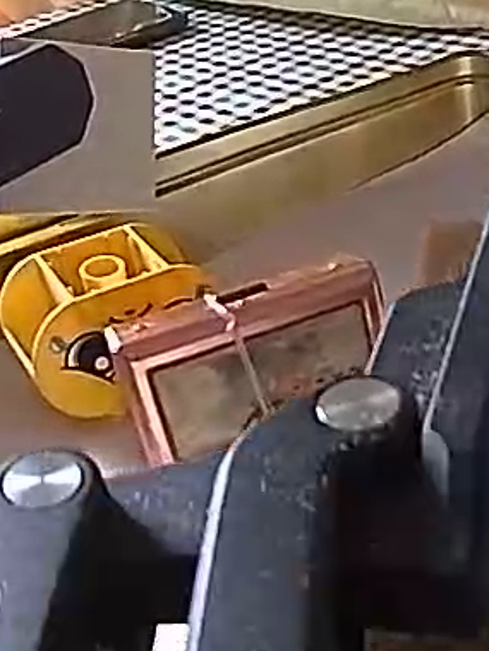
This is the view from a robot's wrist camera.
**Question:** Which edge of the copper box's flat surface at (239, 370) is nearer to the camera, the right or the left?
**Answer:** left

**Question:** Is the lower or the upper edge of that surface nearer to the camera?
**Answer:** upper

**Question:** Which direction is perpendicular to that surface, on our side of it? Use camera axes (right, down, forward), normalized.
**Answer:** x=0.33, y=0.35, z=-0.88

